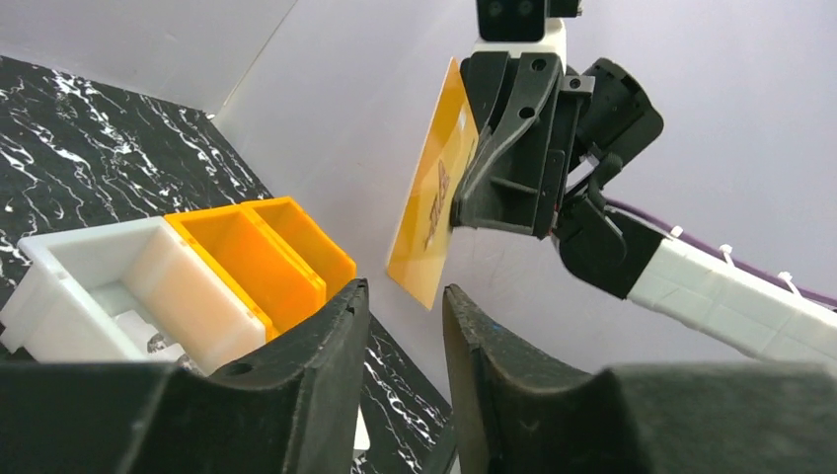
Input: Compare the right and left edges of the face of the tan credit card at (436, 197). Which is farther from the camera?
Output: the right edge
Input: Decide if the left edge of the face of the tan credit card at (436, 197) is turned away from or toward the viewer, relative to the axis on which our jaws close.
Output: toward the viewer
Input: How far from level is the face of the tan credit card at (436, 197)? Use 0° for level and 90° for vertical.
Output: 52 degrees
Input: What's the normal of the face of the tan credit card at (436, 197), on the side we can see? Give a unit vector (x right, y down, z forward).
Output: (0.91, 0.16, -0.38)
